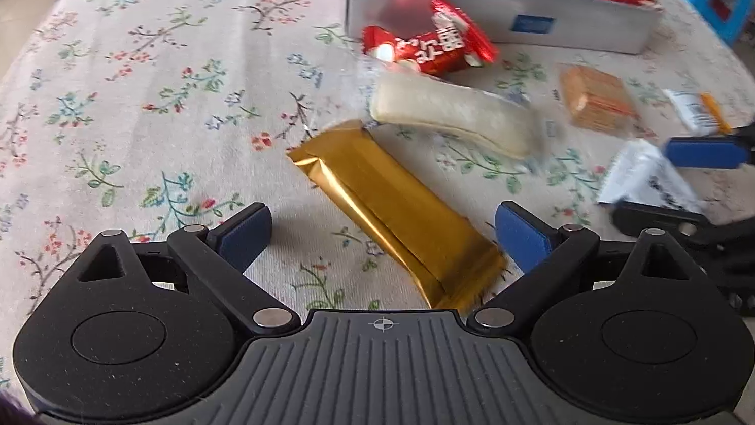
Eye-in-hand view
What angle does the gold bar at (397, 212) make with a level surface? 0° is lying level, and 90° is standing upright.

3 degrees

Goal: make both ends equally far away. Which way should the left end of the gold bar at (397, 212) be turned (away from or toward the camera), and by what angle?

turn it 11 degrees toward the camera

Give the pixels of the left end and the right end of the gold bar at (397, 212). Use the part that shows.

(310, 128) and (487, 292)

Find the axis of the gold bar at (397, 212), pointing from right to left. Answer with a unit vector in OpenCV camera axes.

[-0.71, -0.68, 0.20]

